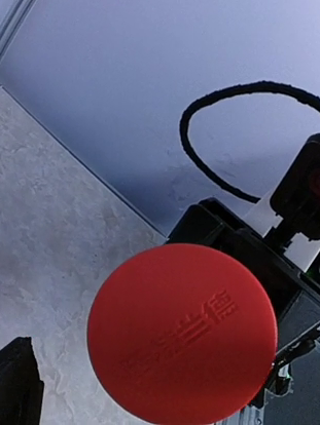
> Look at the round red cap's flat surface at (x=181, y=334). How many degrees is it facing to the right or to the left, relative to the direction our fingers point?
2 degrees to the right
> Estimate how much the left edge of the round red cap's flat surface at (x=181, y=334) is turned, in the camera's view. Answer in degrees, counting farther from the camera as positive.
0
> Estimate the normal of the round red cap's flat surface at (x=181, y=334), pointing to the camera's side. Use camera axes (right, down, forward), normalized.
[-0.05, -0.20, -0.98]
